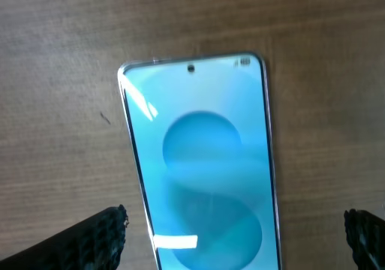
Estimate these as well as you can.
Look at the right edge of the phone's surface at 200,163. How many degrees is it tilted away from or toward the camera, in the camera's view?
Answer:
6 deg toward the camera
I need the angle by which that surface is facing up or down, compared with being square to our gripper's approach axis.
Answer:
15 deg up
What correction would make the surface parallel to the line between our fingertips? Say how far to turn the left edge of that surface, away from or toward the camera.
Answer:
Turn it 3 deg away from the camera
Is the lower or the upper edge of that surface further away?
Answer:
The lower edge
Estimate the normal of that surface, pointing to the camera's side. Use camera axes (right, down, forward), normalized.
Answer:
(-0.14, 0.20, -0.97)
